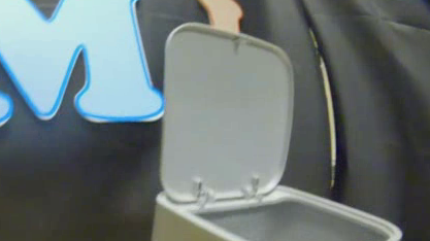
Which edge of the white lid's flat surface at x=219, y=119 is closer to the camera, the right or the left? Left
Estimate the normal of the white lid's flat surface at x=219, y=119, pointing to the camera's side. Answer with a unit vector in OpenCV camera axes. x=0.69, y=0.04, z=-0.72
